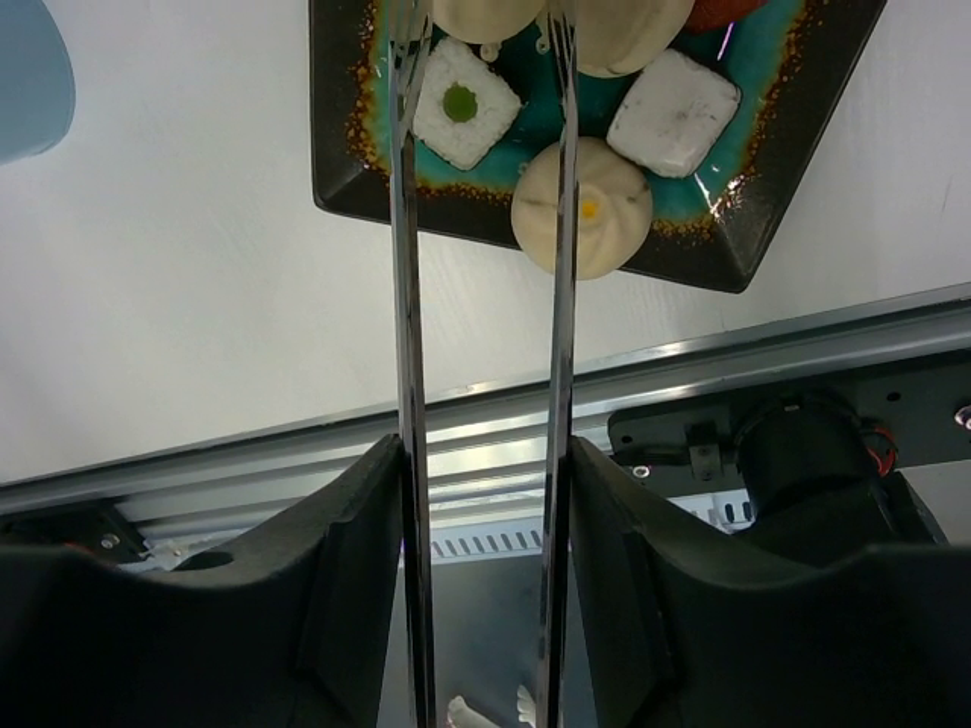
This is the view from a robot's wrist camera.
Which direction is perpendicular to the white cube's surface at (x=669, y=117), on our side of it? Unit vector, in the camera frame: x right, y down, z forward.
[-0.18, 0.57, -0.80]
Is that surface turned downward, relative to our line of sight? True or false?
true
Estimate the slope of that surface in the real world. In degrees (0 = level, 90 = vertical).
2 degrees
